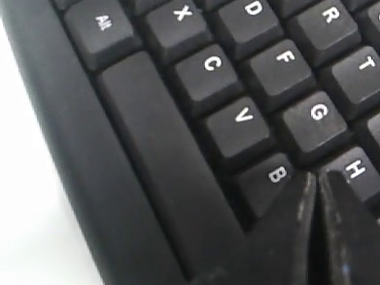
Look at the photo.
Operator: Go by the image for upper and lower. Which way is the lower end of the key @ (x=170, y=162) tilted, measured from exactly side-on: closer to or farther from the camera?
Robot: Closer
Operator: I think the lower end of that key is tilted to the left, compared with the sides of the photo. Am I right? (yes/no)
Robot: No
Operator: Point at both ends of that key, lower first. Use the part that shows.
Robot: (x=221, y=264) and (x=119, y=60)
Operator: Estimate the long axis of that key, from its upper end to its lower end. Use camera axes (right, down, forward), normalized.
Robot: x=0.44, y=0.84, z=-0.31
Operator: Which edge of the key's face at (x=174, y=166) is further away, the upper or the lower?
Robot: Upper
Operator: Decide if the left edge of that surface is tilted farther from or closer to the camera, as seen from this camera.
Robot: Farther
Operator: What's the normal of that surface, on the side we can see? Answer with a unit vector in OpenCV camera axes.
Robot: x=-0.31, y=-0.18, z=-0.93
